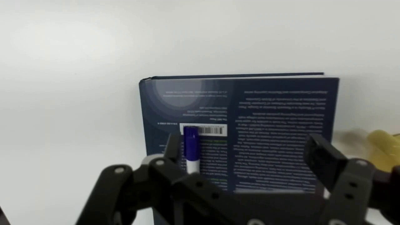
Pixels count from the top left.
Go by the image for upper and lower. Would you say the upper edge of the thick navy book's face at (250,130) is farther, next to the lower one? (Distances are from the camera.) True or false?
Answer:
False.
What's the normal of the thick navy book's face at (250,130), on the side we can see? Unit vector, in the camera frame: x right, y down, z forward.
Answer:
(-0.22, 0.28, -0.94)
